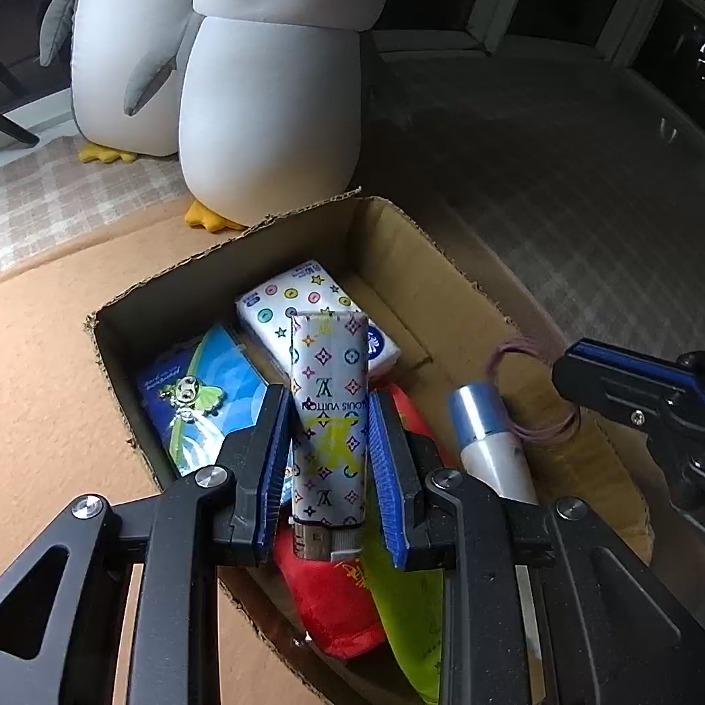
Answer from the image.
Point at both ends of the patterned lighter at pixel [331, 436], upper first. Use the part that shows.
[332, 309] and [330, 561]

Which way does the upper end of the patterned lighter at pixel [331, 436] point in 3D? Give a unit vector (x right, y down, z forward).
x=0.01, y=-1.00, z=-0.07

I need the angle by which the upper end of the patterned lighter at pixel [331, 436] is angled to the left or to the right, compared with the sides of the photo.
0 degrees

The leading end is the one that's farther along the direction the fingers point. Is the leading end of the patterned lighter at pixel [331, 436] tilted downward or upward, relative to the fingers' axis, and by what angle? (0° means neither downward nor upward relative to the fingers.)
70 degrees upward

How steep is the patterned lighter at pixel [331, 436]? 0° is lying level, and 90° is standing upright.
30 degrees

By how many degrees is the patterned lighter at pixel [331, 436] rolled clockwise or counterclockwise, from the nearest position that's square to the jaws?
0 degrees

